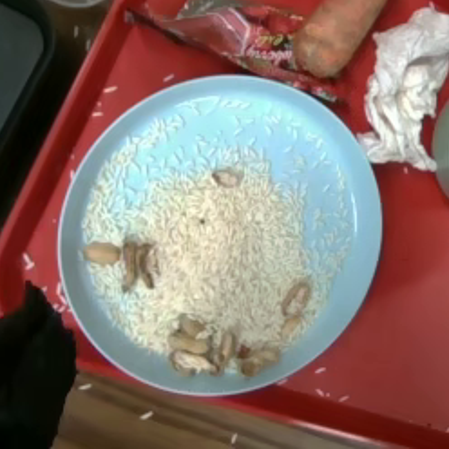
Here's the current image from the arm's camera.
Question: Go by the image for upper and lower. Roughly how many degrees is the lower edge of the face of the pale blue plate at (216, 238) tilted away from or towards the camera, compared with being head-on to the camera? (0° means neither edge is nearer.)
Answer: away by 11 degrees

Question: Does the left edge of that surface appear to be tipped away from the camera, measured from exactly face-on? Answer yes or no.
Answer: no

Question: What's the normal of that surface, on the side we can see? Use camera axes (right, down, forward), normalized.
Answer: (0.15, 0.18, -0.97)

